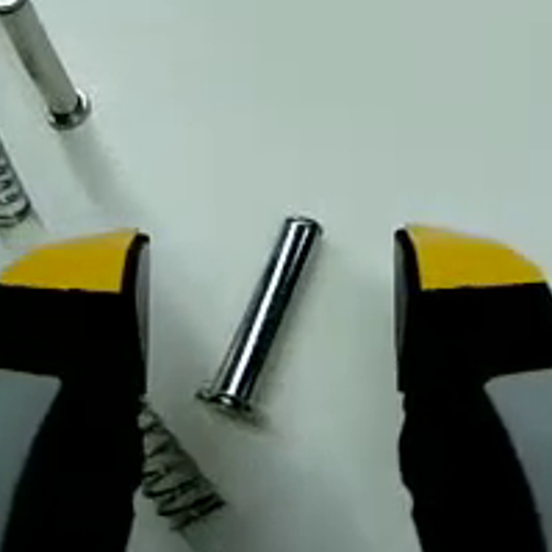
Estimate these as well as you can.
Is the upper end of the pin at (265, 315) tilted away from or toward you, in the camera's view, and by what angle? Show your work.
Ends: upper (305, 217); lower (222, 411)
Axis, lower to upper (right, down, forward): x=0.35, y=-0.87, z=0.35
Result: 17 deg away from me
